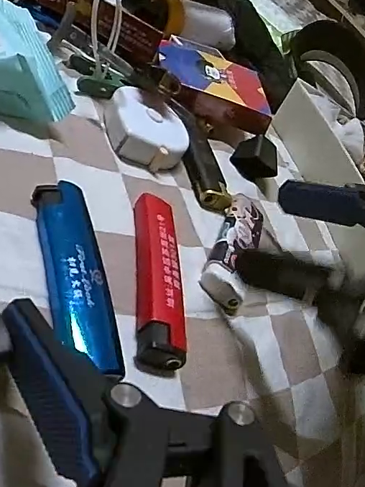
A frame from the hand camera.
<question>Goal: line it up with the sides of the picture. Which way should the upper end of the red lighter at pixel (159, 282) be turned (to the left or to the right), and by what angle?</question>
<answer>turn it right by 4°</answer>
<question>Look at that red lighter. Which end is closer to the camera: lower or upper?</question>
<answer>lower</answer>
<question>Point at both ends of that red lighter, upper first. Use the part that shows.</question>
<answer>(148, 192) and (162, 372)</answer>
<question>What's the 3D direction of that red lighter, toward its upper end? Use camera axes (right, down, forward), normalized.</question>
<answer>(-0.15, -0.73, 0.66)</answer>
